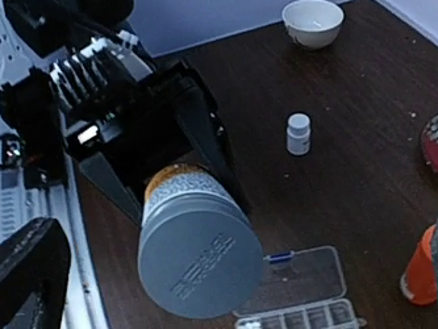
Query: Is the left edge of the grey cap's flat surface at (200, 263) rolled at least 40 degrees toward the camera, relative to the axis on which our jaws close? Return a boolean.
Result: false
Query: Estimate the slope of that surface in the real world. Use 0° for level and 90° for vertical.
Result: 51 degrees
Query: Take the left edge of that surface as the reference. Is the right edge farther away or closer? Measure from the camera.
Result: farther away
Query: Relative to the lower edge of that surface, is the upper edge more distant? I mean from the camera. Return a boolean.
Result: false
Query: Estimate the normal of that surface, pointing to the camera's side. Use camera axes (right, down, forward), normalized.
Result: [0.21, 0.14, -0.97]
